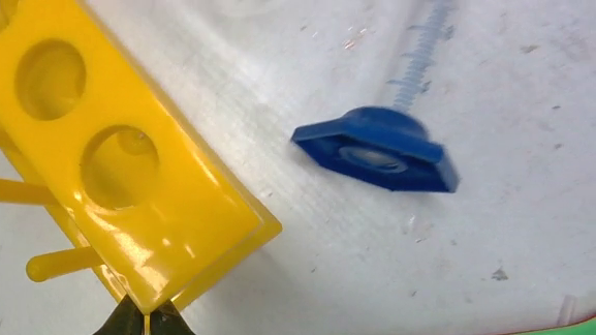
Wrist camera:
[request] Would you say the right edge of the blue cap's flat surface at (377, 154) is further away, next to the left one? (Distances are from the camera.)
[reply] No
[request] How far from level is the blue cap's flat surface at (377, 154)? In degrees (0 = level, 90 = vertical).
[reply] 72°
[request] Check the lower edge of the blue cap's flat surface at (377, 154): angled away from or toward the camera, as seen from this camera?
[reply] Away
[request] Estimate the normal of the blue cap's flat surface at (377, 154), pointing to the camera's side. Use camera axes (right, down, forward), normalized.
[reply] x=-0.33, y=0.84, z=-0.43
